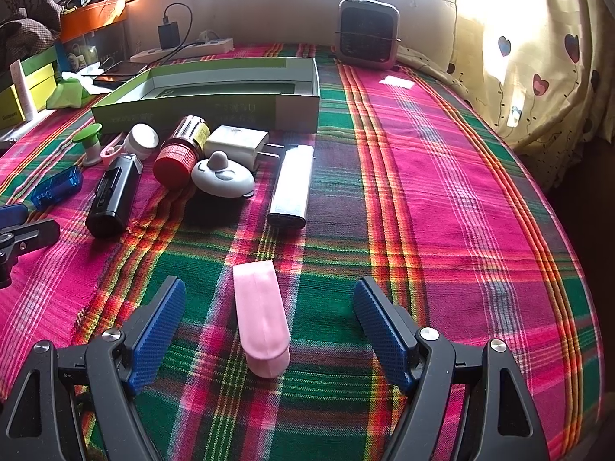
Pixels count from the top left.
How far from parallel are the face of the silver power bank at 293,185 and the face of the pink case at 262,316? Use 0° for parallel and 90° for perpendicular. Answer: 7°
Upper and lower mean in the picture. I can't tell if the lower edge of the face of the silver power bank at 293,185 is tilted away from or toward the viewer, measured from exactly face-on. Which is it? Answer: toward the viewer
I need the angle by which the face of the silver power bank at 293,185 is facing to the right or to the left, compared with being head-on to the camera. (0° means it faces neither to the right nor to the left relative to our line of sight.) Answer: 4° to the right
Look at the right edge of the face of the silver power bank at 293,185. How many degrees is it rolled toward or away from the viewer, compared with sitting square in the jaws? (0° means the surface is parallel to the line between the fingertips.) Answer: 2° toward the viewer
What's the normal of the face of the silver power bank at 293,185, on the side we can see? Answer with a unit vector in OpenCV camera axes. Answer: [0.09, -0.64, -0.76]
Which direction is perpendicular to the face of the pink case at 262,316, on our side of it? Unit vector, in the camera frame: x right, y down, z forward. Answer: [0.04, -0.72, -0.69]
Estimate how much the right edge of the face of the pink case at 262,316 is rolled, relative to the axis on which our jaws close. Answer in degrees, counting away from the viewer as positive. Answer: -4
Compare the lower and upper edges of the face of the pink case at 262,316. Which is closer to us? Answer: the lower edge
